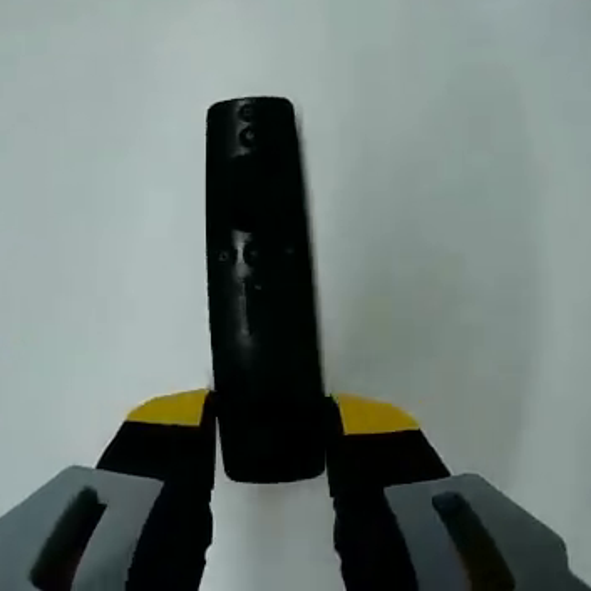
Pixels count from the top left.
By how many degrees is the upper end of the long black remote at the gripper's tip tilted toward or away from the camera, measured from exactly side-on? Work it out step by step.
Ends: upper (x=250, y=97); lower (x=274, y=482)
Axis, lower to upper (right, down, forward): (-0.08, -0.99, 0.06)
Result: 6 deg away
